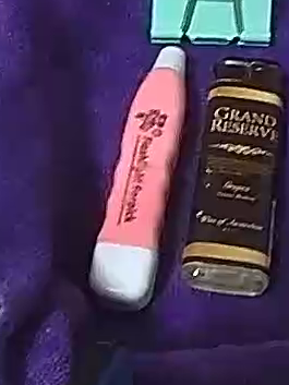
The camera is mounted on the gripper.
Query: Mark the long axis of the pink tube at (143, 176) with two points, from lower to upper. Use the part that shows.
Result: (117, 307) and (173, 46)
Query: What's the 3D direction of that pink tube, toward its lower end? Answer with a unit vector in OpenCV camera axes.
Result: x=-0.17, y=0.82, z=-0.55
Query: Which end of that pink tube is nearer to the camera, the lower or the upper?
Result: lower
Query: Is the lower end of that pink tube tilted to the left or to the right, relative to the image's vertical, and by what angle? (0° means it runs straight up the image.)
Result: left by 12 degrees
